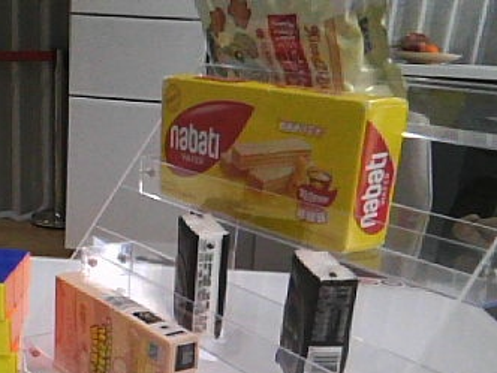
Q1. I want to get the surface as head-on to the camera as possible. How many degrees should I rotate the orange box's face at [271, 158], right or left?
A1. Turn it right by 45 degrees

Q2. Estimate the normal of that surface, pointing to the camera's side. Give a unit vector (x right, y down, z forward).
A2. (-0.72, 0.11, -0.68)

